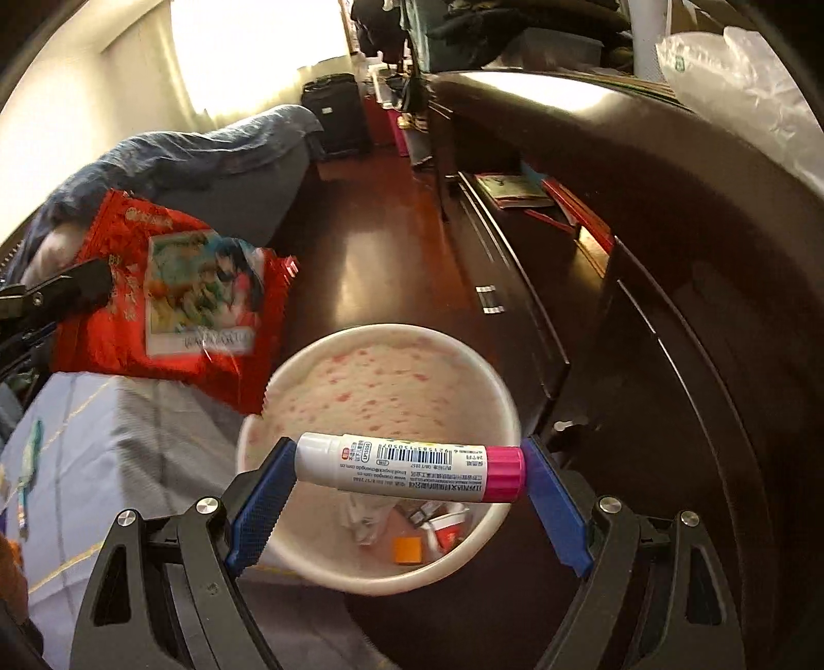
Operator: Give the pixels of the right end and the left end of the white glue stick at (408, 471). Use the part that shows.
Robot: (526, 478) and (290, 453)
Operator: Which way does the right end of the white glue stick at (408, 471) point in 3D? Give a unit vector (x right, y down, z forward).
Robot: x=0.99, y=0.09, z=-0.06
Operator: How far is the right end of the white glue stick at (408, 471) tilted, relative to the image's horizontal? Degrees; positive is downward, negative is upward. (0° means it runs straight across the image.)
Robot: 6
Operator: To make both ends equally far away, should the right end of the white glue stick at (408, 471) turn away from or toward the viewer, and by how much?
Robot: turn it 2° away from the viewer
